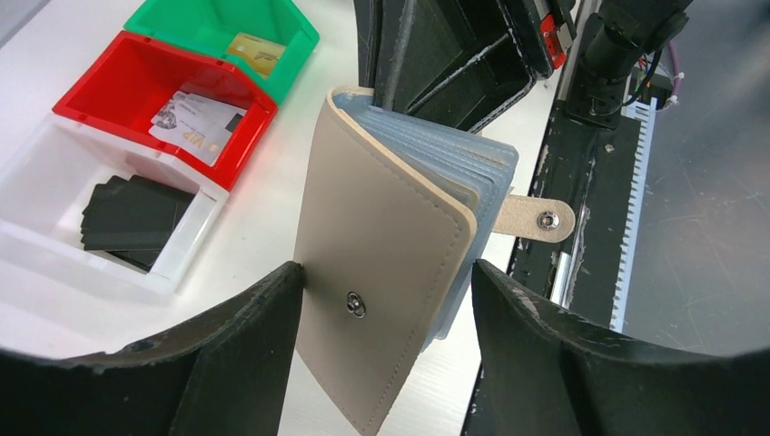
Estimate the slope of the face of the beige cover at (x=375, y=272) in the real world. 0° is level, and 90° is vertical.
53 degrees

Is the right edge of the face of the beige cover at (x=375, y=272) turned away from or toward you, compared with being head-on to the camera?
toward me

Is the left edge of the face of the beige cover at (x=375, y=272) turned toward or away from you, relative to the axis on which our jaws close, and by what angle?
away from me by 37 degrees

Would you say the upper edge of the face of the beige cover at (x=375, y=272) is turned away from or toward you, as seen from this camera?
toward me

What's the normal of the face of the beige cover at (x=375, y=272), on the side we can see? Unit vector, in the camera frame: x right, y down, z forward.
(-0.61, 0.22, -0.76)

